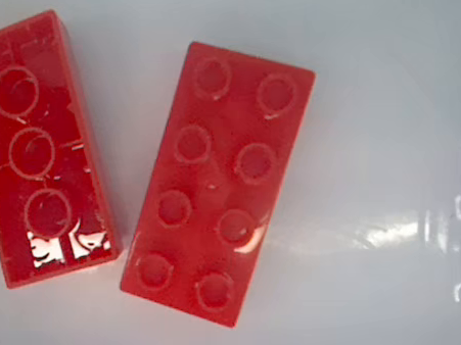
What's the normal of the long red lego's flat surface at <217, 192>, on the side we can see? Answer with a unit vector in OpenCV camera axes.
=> (0.06, 0.00, -1.00)
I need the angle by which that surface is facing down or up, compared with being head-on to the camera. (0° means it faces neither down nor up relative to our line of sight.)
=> 2° down
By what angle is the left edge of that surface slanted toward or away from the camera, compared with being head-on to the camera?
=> 3° toward
